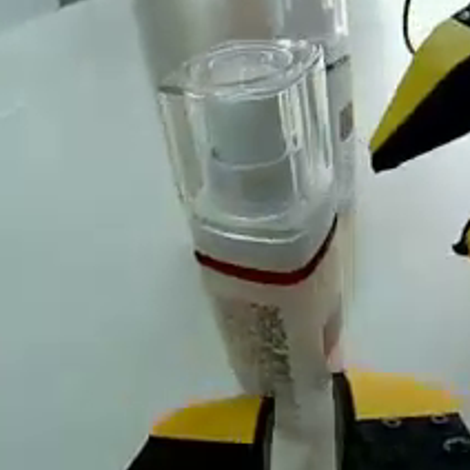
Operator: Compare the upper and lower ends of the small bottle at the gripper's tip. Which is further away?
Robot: lower
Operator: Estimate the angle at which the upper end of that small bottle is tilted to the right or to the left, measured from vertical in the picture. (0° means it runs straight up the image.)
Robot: left by 13 degrees
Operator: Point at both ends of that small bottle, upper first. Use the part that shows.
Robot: (221, 43) and (307, 416)
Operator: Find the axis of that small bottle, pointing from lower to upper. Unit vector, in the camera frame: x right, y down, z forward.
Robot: [-0.21, -0.80, -0.57]
